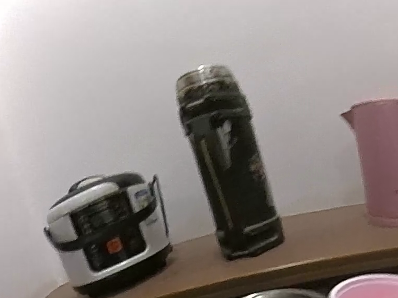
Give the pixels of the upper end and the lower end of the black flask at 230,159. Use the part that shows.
201,66 and 256,255
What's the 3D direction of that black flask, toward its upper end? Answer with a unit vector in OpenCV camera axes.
x=-0.28, y=-0.95, z=0.13
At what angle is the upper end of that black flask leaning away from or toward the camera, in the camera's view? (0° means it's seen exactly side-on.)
5 degrees away
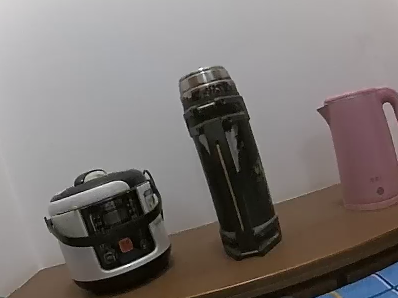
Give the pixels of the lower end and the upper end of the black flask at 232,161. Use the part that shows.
257,256 and 200,68
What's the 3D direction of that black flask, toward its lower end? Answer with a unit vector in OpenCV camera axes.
x=0.30, y=0.95, z=-0.01
